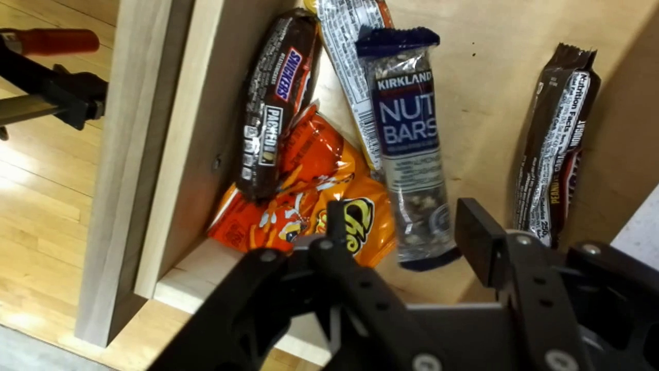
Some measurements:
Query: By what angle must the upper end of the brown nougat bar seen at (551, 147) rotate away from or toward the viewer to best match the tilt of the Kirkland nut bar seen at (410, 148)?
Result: turn it toward the viewer by 3°
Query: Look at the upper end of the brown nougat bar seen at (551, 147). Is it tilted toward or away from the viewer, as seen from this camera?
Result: toward
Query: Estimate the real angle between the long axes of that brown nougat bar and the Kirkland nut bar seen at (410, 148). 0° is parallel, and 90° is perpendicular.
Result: 11°
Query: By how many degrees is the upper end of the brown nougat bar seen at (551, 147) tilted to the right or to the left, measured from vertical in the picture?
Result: right by 10°
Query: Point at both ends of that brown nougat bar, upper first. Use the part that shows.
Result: (569, 43) and (535, 243)
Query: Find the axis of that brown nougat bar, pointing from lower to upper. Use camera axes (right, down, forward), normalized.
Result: (-0.01, -0.95, -0.31)
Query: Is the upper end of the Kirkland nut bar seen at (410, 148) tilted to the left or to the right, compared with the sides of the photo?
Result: left
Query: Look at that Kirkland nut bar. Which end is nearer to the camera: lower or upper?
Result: upper
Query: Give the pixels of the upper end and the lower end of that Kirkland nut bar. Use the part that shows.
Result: (390, 21) and (428, 270)
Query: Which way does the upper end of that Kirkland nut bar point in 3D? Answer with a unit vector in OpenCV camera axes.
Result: (-0.20, -0.95, -0.25)
